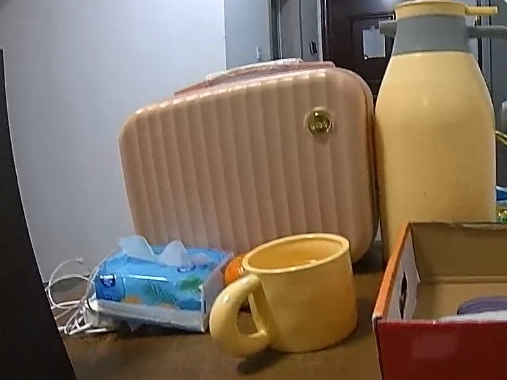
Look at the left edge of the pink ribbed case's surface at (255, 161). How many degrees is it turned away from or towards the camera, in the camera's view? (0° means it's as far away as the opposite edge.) Away by 18°
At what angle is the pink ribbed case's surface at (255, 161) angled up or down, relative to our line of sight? Down by 8°
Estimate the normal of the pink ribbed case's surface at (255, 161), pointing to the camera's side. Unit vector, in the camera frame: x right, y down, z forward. (-0.30, 0.20, -0.93)
